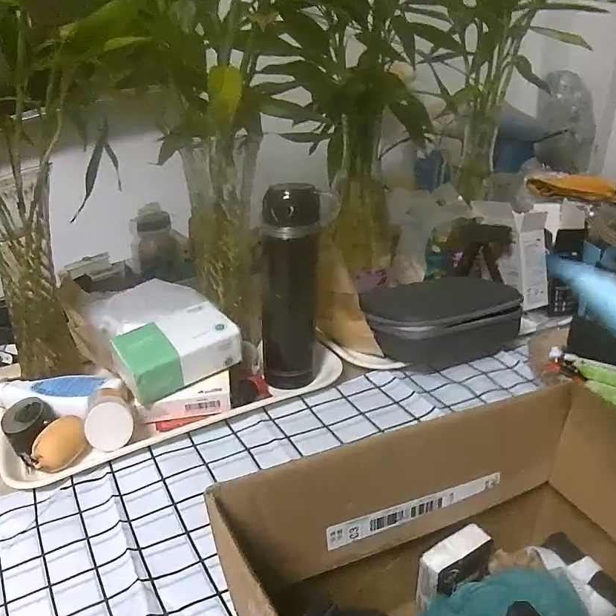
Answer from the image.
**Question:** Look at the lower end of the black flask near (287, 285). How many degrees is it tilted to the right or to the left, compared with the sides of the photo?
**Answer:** 1 degree left

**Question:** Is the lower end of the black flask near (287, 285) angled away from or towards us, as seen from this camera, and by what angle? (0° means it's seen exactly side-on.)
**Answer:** 21 degrees away

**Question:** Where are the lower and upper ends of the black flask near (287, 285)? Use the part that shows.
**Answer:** (288, 388) and (291, 182)

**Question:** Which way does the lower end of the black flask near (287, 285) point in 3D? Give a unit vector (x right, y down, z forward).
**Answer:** (-0.01, 0.92, 0.39)

